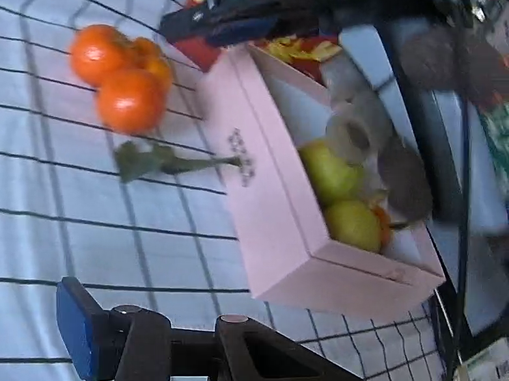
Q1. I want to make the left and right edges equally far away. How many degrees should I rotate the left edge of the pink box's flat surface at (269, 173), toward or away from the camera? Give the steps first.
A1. Normal (right, down, forward): (-0.69, -0.26, -0.67)
Result: Turn it toward the camera by 45 deg.

